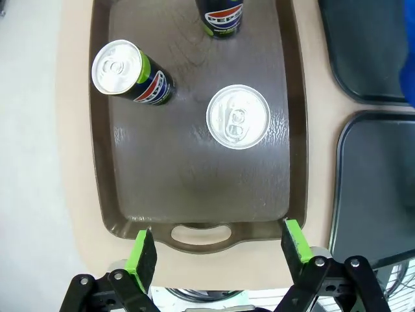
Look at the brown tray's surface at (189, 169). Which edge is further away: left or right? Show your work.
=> Normal (right, down, forward): x=-0.11, y=0.14, z=-0.98
Result: the left edge
